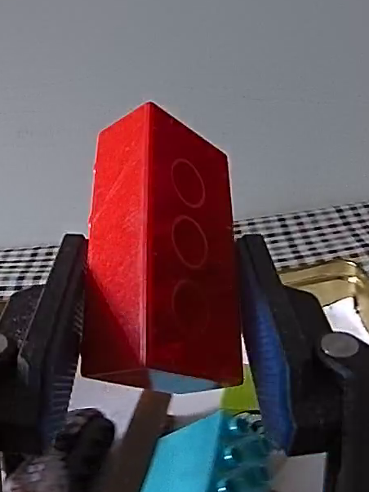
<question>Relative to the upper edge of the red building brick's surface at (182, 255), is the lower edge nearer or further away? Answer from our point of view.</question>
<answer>Nearer.</answer>
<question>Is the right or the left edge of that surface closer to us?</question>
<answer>Left.</answer>
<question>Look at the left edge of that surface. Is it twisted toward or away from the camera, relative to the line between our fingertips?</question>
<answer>Toward.</answer>
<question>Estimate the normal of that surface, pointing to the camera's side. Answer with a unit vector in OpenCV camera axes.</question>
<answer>(0.65, -0.30, -0.69)</answer>
